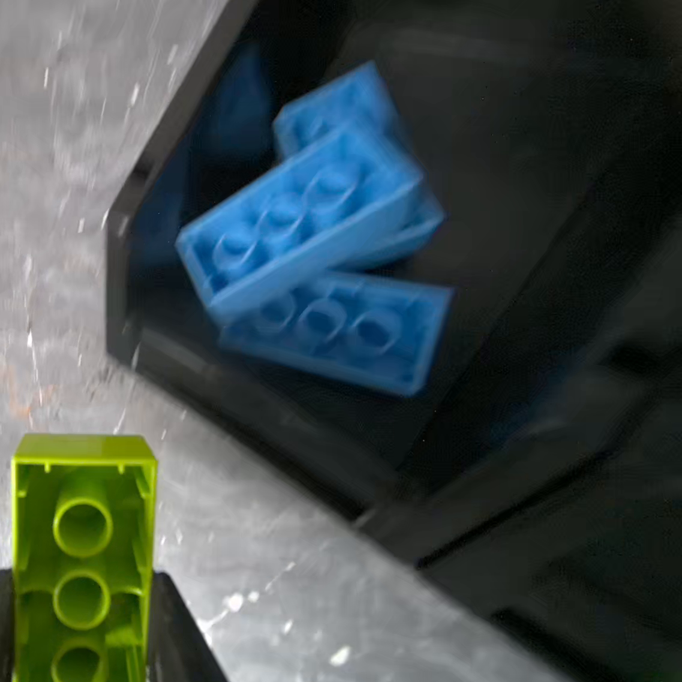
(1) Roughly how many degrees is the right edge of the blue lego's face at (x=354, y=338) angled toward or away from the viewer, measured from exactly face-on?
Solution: Away by 6°.
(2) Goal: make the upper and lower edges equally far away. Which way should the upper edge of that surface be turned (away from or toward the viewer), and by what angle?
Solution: Turn it toward the viewer by 13°.
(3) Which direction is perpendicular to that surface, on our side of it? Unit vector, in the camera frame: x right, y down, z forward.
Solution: x=0.07, y=-0.22, z=-0.97
